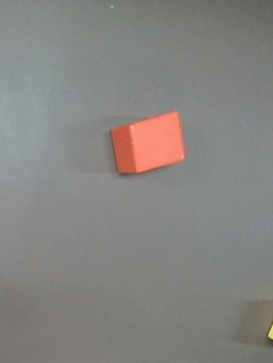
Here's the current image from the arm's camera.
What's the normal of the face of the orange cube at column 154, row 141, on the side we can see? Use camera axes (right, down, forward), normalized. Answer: (0.43, 0.08, -0.90)
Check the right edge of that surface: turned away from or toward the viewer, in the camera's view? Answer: Away
